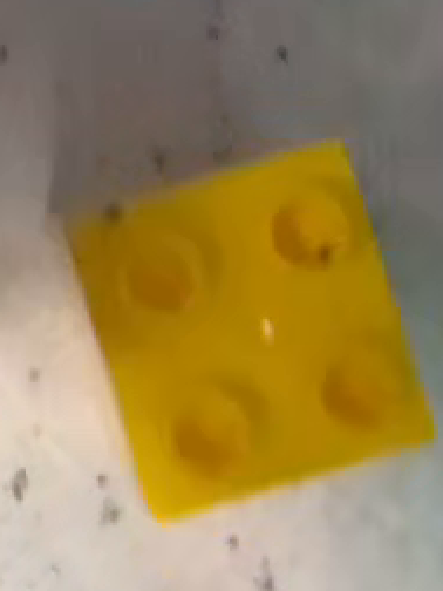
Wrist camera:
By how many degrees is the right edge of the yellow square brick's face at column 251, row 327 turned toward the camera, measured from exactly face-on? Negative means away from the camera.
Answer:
-13
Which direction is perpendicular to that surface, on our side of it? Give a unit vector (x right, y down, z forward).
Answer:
x=0.20, y=0.06, z=-0.98
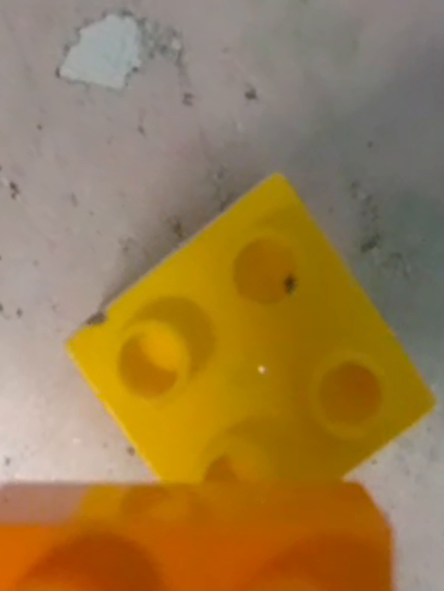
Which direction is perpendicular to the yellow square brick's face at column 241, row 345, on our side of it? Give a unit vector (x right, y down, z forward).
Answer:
x=0.05, y=0.05, z=-1.00
